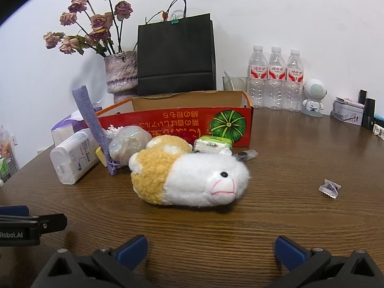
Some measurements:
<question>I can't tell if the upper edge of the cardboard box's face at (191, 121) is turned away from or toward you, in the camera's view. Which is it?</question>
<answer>Toward me</answer>
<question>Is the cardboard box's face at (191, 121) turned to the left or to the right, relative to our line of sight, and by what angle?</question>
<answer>To the left by 10 degrees</answer>
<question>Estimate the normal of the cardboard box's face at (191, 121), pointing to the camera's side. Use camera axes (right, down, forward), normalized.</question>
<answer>(-0.16, 0.41, -0.90)</answer>
